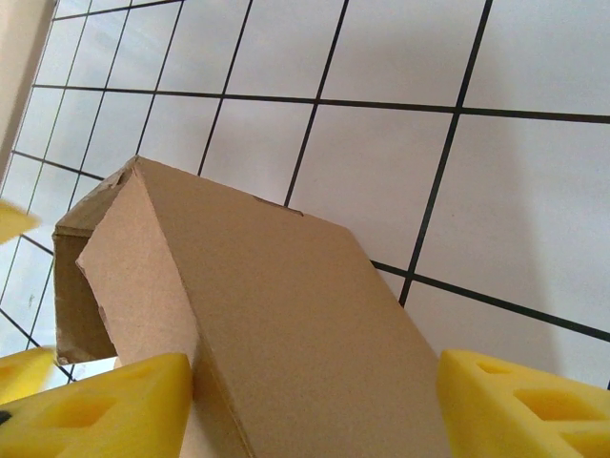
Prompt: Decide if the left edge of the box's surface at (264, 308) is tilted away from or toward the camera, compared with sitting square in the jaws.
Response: toward

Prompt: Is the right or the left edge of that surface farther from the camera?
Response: right

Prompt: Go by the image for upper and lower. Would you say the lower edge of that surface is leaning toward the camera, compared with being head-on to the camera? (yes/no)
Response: yes

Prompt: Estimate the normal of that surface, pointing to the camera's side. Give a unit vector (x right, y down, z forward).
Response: x=0.67, y=-0.66, z=-0.34

